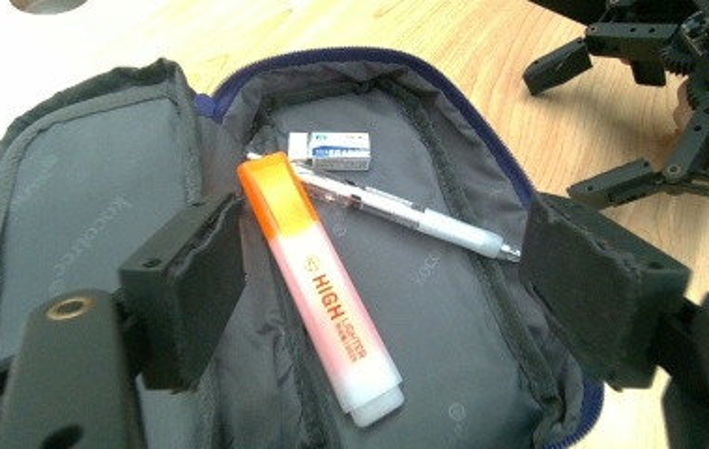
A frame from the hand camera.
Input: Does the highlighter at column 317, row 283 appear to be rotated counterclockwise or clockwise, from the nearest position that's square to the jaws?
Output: counterclockwise
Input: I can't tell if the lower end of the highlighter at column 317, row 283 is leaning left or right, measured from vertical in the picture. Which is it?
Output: right
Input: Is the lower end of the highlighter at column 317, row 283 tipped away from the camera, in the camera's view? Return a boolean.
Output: false
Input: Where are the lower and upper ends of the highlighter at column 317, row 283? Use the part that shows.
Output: column 381, row 418 and column 258, row 156
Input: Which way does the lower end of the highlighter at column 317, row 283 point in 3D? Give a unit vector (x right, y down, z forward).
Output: (0.44, 0.84, -0.32)
